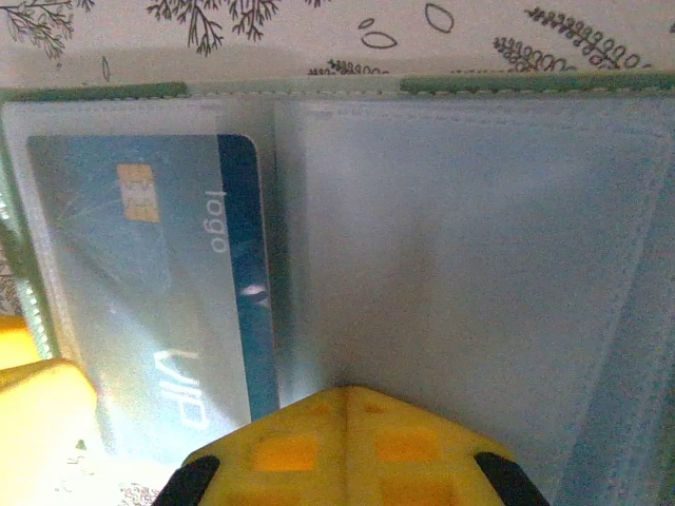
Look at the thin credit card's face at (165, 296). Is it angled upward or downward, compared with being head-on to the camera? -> Down.
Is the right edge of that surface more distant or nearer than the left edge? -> Nearer.
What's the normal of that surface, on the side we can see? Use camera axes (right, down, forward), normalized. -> x=-0.32, y=0.34, z=-0.88
